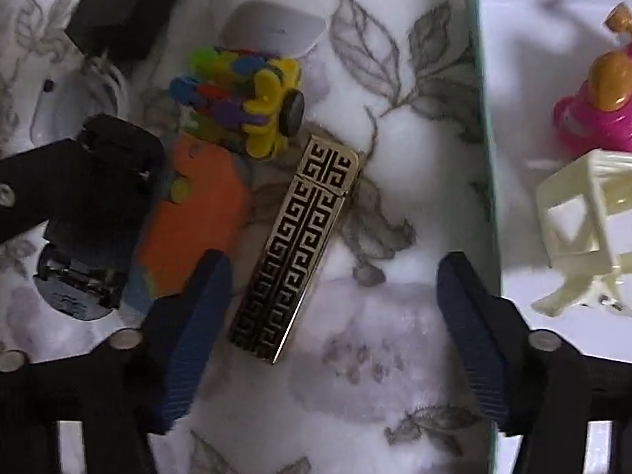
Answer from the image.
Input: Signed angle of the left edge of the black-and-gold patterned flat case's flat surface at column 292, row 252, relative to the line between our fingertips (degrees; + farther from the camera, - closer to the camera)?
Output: 9
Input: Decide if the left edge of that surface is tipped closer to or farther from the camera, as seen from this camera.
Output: Farther.
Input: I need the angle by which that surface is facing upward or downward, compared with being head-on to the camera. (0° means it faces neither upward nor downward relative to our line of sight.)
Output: 1° up.
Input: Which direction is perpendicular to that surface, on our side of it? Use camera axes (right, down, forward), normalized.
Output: [-0.18, -0.06, -0.98]
